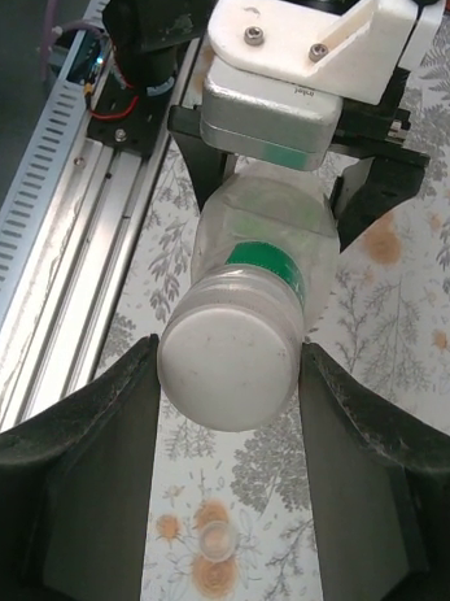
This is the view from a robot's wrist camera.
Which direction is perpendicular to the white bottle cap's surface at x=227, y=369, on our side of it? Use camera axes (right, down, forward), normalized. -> [-0.10, 0.35, -0.93]
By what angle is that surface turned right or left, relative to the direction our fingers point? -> 5° left
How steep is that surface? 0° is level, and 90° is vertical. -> 39°
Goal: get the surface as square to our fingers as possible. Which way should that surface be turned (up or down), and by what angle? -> turn it 30° down
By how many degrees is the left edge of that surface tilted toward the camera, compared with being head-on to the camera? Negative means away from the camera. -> -6
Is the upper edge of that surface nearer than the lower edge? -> yep
